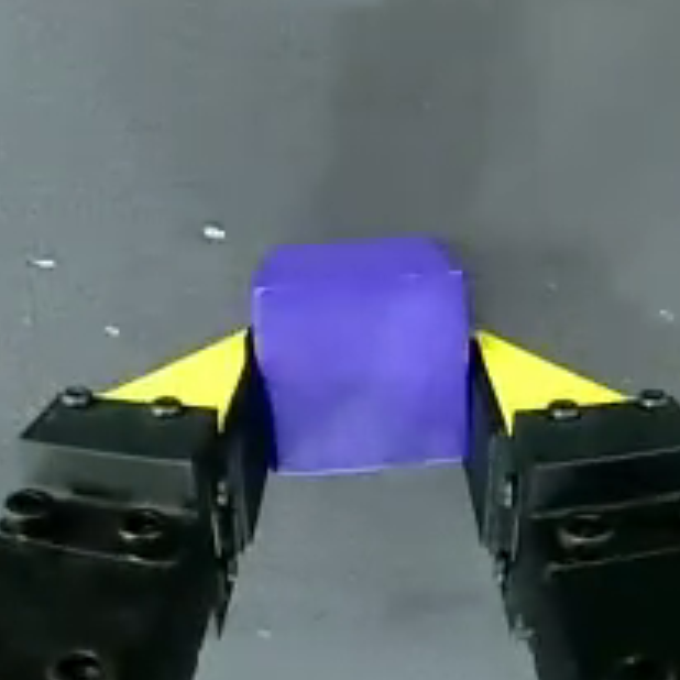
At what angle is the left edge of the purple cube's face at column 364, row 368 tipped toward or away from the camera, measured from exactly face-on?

5° toward the camera.

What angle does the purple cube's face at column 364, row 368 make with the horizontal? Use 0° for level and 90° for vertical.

1°.

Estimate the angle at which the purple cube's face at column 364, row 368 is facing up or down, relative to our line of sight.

22° down.

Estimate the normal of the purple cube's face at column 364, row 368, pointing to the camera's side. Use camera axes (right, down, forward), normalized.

(0.04, 0.34, -0.94)

